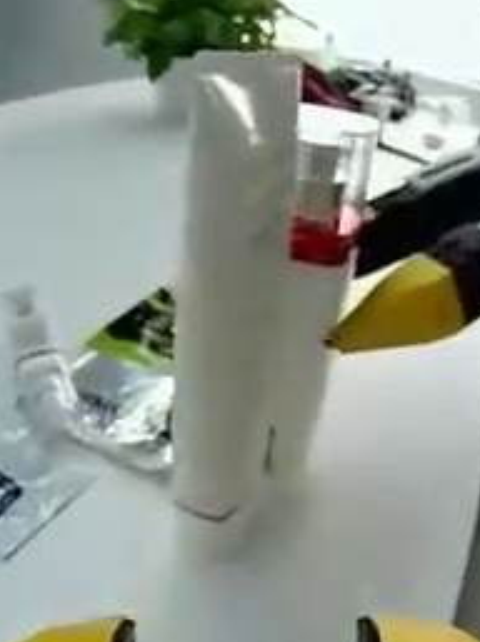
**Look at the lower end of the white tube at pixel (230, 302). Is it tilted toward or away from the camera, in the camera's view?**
Away from the camera.

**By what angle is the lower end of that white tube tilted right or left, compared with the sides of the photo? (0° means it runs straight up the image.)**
Left by 5 degrees.

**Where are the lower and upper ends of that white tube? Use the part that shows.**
(210, 555) and (252, 51)

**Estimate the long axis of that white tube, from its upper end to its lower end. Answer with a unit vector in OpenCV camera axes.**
[-0.08, 0.85, 0.52]

